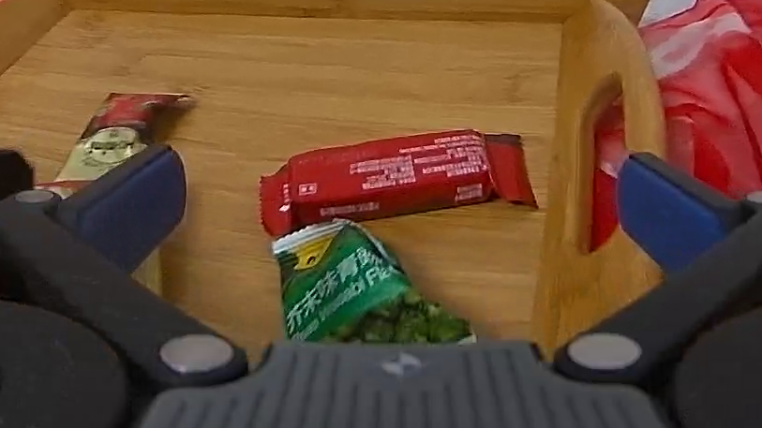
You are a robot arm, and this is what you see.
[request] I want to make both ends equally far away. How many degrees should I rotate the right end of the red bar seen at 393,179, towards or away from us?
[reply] Turn it towards us by 3°
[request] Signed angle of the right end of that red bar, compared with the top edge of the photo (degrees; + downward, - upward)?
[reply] -9
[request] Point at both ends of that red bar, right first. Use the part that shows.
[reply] 528,156 and 257,197
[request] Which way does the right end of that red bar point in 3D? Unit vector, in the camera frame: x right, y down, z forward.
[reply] x=0.99, y=-0.15, z=0.02
